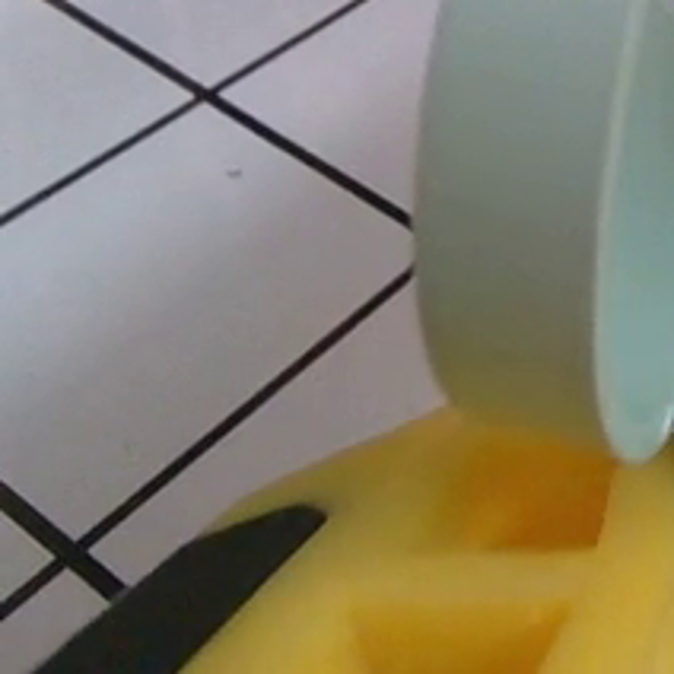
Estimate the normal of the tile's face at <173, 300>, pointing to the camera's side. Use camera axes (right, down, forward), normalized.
[-0.23, -0.59, -0.77]

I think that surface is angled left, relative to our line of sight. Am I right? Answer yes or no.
Yes.

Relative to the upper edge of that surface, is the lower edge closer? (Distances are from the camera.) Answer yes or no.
Yes.

